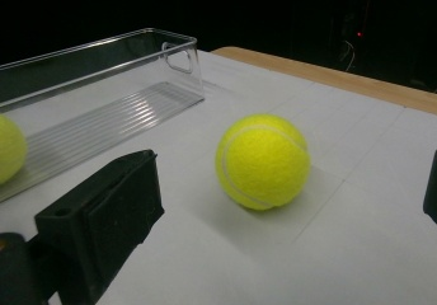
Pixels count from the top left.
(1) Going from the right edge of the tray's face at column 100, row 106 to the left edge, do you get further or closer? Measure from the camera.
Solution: Closer.
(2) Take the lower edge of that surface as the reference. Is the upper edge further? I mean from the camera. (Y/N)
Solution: N
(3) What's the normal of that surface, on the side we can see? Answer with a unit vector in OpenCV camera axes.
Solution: x=0.69, y=0.43, z=-0.59
